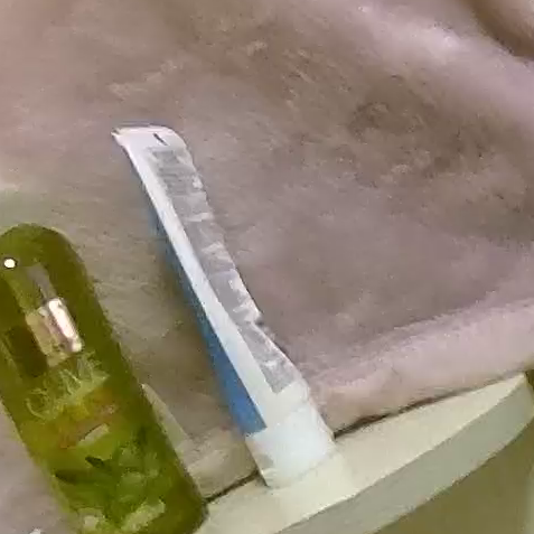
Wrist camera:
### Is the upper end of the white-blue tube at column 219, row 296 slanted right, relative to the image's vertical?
No

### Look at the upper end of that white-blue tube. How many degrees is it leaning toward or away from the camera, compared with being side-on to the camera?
6 deg away

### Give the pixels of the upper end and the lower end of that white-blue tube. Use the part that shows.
column 144, row 116 and column 304, row 478

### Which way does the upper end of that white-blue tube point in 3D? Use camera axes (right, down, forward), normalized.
x=-0.42, y=-0.90, z=0.10

